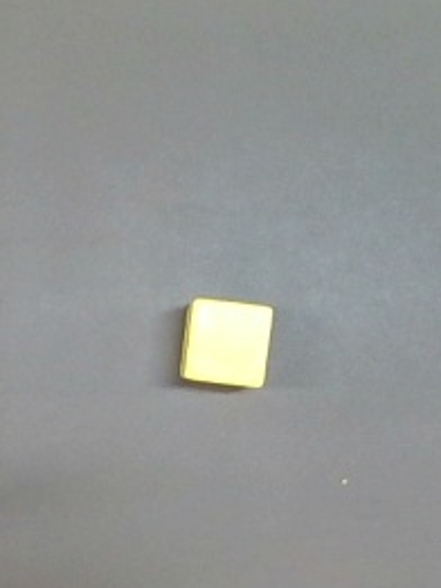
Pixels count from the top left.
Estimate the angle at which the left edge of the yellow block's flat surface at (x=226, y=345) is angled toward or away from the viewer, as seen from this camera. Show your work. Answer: Normal (right, down, forward): (0.09, -0.07, -0.99)
Result: 5 degrees toward
